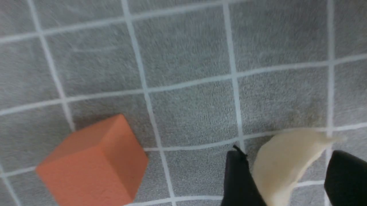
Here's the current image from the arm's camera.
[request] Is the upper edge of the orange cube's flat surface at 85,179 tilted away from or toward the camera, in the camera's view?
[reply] toward
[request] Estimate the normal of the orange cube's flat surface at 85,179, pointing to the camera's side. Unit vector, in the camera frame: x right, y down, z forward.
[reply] (-0.05, 0.29, -0.95)
